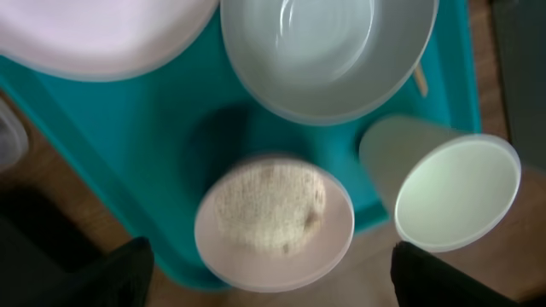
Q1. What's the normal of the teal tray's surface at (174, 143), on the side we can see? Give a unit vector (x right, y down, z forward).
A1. (0.09, 0.39, -0.91)

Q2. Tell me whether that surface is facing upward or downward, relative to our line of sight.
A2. Down

